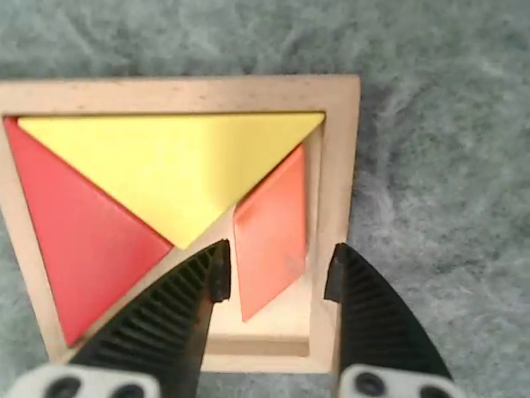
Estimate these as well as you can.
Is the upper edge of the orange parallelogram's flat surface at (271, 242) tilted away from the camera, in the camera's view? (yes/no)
no
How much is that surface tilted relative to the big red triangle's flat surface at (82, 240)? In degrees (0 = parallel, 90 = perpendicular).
2 deg
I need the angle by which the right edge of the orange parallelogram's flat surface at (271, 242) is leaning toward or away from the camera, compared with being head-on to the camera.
1 deg away from the camera
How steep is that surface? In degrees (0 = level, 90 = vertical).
2 deg
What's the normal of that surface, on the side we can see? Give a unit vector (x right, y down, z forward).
[0.01, 0.44, -0.90]
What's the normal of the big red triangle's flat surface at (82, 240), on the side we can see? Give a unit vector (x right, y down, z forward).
[-0.03, 0.43, -0.90]
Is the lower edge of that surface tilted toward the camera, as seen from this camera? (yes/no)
no
